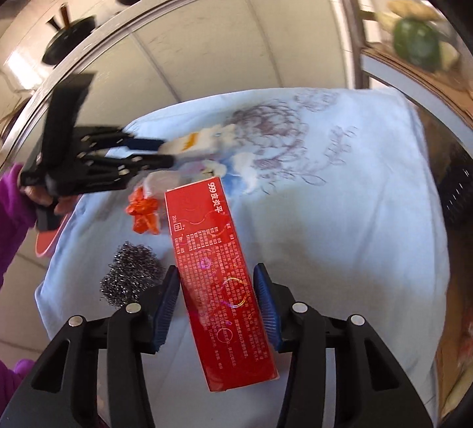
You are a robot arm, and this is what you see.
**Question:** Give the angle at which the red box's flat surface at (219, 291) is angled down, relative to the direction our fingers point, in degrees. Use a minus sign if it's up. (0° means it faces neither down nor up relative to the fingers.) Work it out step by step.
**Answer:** Normal (right, down, forward): [-0.03, -0.46, -0.89]
Fingers: [-0.10, -0.24, 0.97]
Result: -42

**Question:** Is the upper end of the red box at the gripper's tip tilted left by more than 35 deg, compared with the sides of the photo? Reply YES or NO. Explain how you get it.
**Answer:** Ends: upper (192, 182); lower (244, 388)
Result: NO

